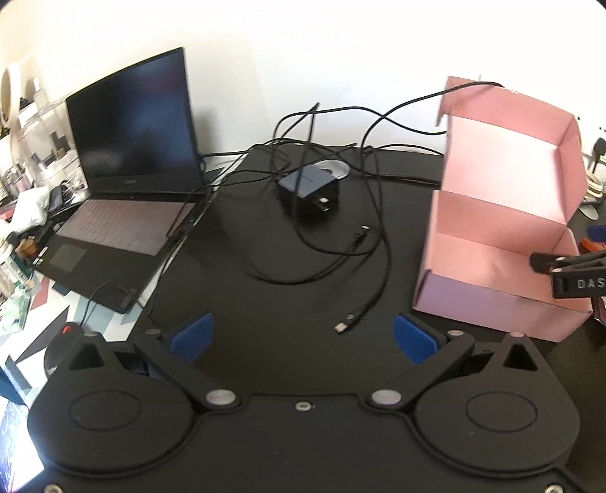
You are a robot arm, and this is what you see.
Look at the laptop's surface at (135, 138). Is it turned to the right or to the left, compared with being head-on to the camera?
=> To the left
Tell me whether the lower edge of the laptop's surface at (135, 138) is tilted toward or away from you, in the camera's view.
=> Away from me
